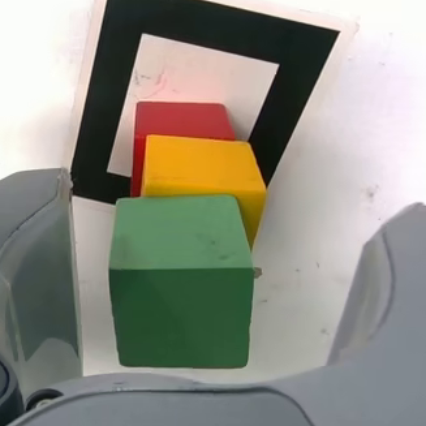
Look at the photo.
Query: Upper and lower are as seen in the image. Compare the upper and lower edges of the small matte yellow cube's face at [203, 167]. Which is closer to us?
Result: The lower edge
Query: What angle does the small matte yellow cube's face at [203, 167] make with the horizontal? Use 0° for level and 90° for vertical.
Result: 88 degrees
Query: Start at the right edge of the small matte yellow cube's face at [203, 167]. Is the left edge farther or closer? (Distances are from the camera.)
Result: Closer
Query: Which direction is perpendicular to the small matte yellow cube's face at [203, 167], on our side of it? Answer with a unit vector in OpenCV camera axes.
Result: [0.14, -0.83, -0.54]
